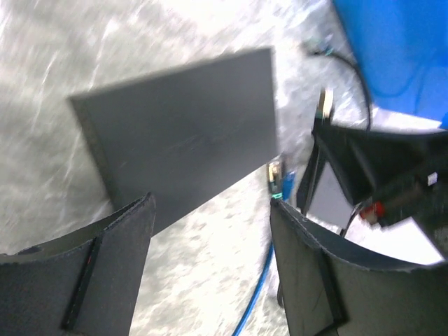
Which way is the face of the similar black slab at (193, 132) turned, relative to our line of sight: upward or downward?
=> Down.
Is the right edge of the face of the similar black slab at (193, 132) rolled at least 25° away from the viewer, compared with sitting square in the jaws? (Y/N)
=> Y
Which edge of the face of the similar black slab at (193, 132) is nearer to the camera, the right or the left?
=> Left.
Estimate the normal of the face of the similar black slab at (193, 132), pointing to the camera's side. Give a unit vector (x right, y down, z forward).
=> x=0.68, y=0.25, z=-0.69
